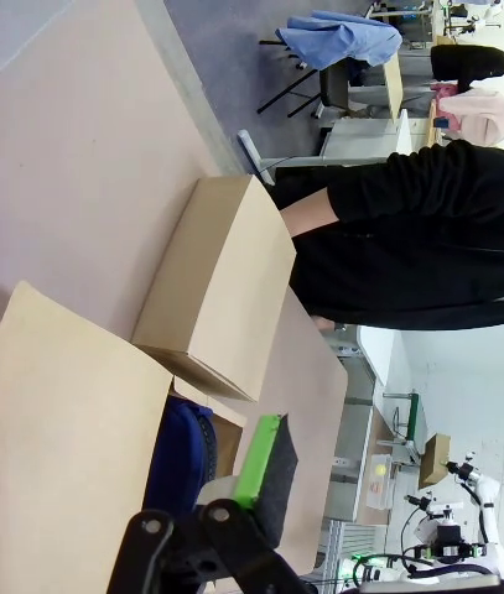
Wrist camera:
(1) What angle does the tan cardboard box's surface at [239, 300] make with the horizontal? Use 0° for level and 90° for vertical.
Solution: 2 deg
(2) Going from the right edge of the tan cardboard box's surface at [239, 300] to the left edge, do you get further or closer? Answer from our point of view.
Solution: closer
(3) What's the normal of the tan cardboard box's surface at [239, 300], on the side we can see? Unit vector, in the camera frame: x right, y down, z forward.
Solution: x=0.86, y=0.06, z=-0.50
